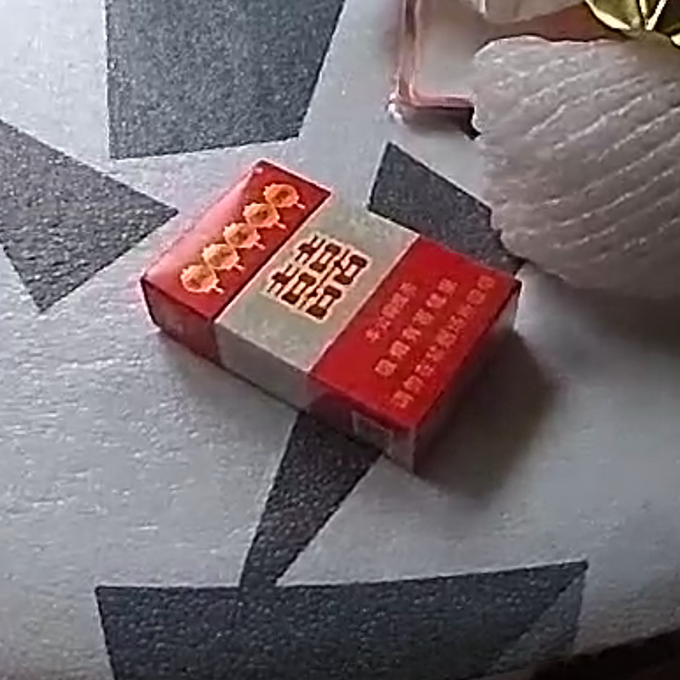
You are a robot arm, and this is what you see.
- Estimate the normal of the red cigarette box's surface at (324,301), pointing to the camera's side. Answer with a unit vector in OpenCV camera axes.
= x=-0.03, y=-0.55, z=-0.83
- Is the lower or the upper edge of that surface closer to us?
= the lower edge
